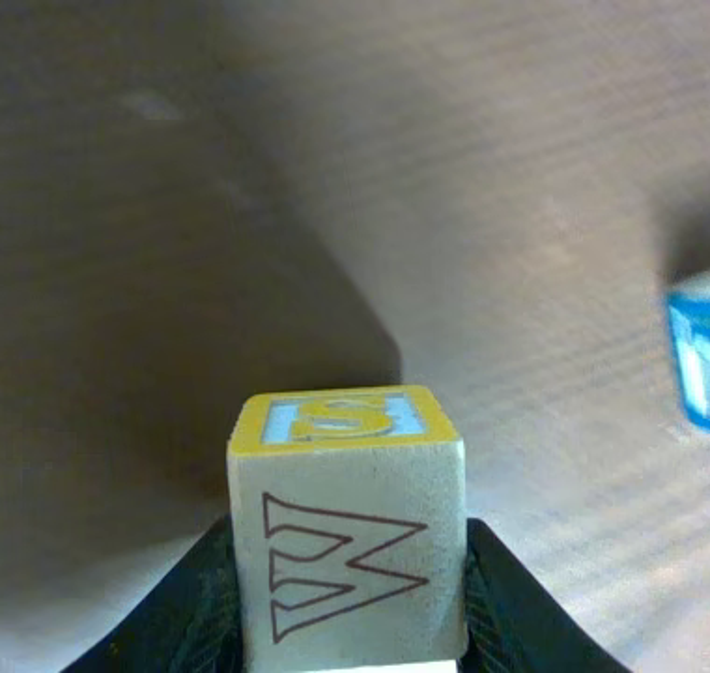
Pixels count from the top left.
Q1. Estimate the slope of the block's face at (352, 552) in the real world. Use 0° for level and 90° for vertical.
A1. 14°.

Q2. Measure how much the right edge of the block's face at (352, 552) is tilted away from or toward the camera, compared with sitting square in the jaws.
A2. Away from the camera by 3°.

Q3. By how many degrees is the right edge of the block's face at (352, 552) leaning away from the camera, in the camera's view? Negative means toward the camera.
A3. 4

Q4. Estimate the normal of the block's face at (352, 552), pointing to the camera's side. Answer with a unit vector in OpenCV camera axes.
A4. (0.07, 0.05, -1.00)

